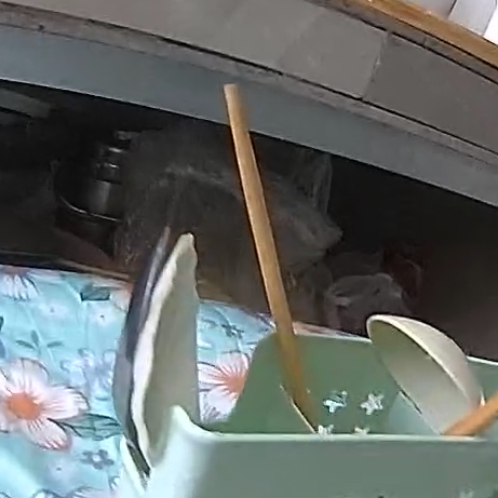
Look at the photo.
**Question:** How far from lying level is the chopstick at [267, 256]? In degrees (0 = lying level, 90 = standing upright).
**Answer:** 55°.

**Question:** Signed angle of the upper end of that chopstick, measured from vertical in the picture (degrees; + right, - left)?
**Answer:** -13

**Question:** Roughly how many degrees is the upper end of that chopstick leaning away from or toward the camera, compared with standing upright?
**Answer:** Away from the camera by 6°.

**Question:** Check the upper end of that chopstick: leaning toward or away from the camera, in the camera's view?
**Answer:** Toward the camera.

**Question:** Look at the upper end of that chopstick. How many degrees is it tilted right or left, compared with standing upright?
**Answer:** Left by 35°.

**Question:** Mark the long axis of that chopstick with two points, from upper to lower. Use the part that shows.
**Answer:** [229, 83] and [307, 428]

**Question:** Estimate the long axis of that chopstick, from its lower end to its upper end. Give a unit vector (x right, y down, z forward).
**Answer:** [-0.23, -0.97, -0.11]

